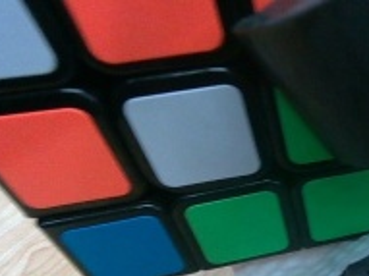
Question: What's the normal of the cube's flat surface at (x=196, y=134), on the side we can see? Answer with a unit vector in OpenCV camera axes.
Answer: [-0.05, 0.54, -0.84]

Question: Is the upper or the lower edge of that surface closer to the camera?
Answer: upper

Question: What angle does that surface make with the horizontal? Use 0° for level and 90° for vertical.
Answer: 83°

